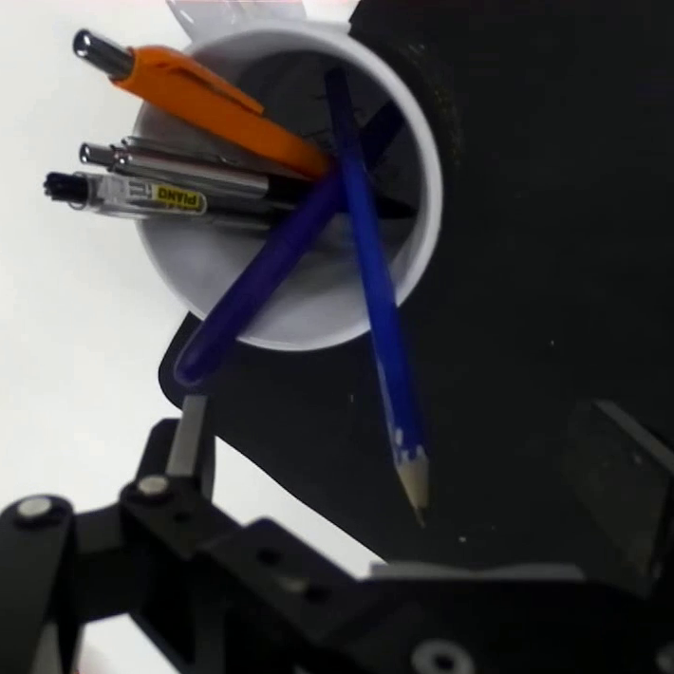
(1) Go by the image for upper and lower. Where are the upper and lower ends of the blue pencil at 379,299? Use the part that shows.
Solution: 334,68 and 423,524
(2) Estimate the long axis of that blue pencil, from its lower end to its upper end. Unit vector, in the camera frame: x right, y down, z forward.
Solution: [-0.12, -0.82, 0.57]
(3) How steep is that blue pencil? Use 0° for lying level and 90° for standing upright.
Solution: 52 deg
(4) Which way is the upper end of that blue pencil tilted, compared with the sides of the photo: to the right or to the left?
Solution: left
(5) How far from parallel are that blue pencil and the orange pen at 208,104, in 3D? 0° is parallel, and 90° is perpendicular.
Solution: 72 deg
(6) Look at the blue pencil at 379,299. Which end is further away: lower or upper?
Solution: upper
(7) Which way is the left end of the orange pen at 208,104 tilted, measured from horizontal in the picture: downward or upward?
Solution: up
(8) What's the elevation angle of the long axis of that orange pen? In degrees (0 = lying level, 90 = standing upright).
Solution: 56 deg
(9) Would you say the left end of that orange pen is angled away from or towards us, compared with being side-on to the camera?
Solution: towards
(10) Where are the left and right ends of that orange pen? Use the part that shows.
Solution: 75,35 and 329,168
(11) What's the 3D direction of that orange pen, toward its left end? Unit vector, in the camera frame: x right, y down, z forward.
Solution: [-0.56, -0.11, -0.82]
